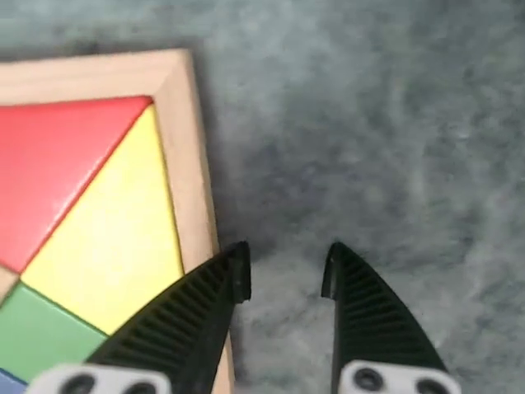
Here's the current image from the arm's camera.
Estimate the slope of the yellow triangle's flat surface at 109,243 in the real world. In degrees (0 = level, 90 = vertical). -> 1 degree
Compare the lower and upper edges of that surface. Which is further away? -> lower
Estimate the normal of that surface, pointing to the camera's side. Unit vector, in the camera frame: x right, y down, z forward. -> [-0.05, 0.36, -0.93]
